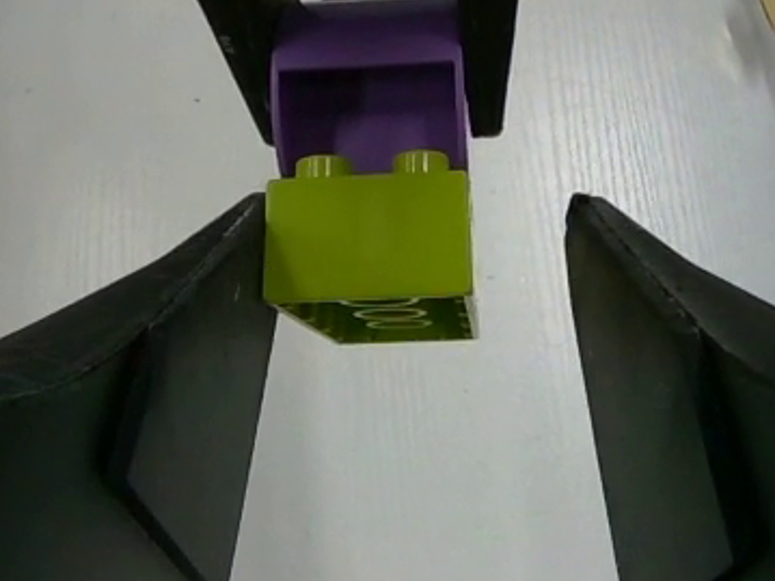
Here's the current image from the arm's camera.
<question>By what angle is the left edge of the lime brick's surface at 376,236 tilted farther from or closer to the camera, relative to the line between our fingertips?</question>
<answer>farther from the camera by 5 degrees</answer>
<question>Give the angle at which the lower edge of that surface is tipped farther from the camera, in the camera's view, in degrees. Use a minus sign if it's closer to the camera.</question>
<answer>-9</answer>
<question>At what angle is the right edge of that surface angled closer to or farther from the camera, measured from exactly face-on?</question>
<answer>closer to the camera by 9 degrees</answer>
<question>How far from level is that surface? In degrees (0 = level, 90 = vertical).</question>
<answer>9 degrees</answer>
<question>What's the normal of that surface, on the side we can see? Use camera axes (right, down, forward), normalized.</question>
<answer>[-0.14, -0.10, -0.99]</answer>
